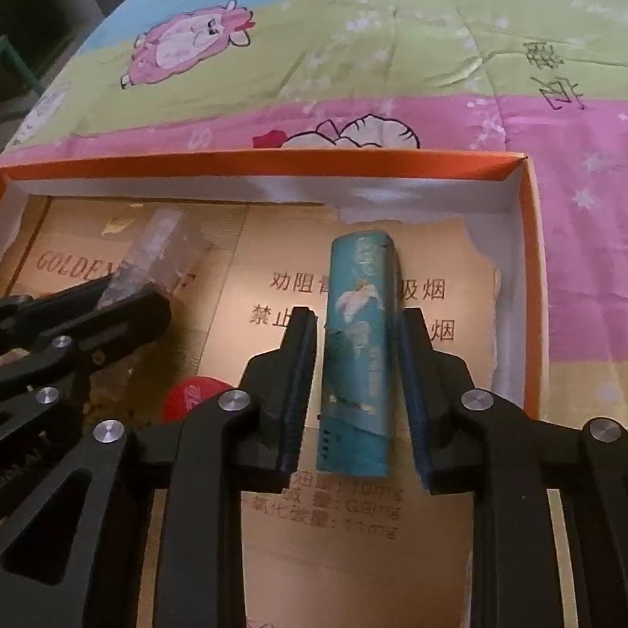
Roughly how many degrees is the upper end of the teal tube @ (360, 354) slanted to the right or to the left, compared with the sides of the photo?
3° to the right.
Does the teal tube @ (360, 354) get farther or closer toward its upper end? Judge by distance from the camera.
Farther.
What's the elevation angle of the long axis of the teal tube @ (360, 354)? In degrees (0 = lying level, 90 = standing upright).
1°.
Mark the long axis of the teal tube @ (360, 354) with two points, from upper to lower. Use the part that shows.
(366, 230) and (353, 477)
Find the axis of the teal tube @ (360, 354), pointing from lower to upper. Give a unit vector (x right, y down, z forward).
x=0.10, y=-0.93, z=0.35
